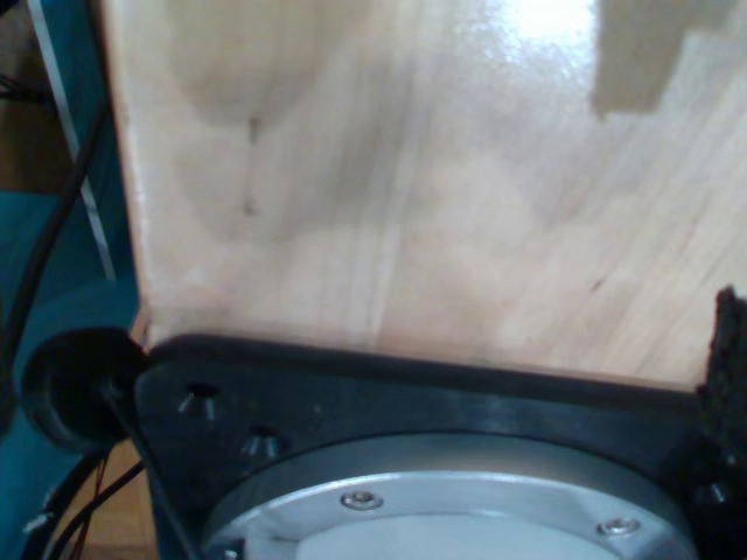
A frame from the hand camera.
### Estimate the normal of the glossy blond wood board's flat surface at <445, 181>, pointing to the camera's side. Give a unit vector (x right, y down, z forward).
[-0.03, 0.68, -0.73]

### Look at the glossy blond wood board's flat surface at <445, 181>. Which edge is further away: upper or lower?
Lower

